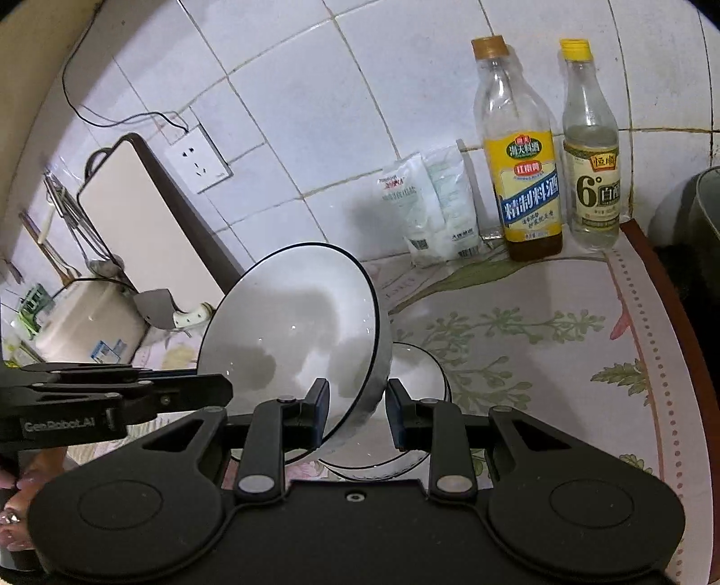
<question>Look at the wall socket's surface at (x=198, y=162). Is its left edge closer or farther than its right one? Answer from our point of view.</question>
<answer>farther</answer>
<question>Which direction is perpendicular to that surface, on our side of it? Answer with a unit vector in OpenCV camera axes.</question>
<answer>x=-0.19, y=0.71, z=-0.67</answer>
